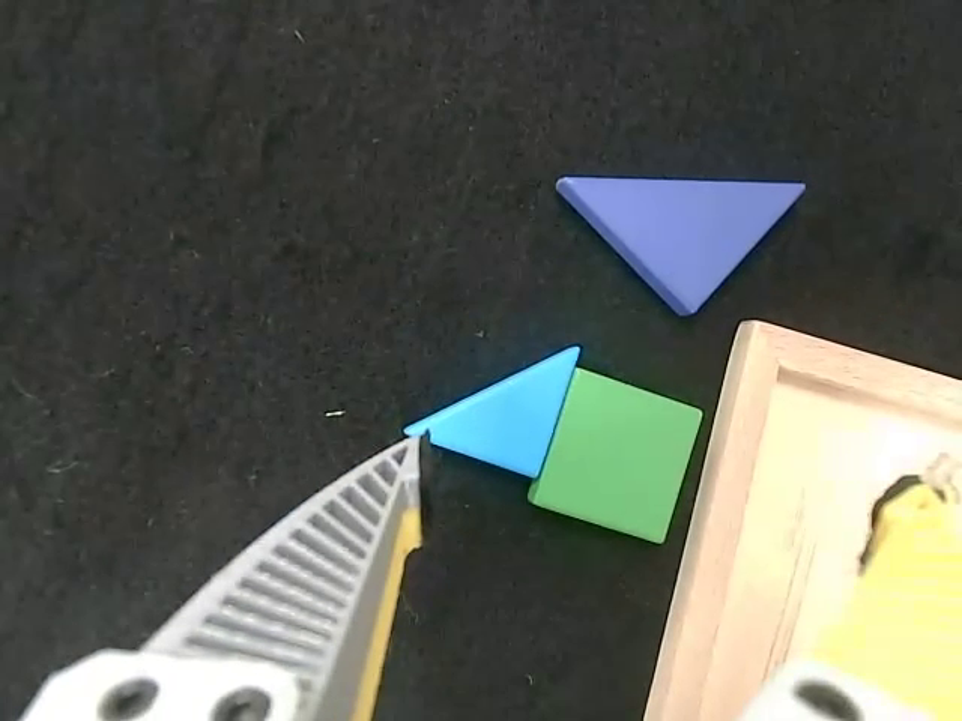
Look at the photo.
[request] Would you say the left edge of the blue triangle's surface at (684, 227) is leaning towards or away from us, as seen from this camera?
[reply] Towards.
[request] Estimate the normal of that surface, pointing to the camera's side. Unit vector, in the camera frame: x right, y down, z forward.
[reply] (0.14, -0.02, -0.99)
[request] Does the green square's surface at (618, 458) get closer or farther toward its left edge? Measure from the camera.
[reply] Closer.
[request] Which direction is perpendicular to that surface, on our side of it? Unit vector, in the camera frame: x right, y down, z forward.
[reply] (0.17, 0.00, -0.98)
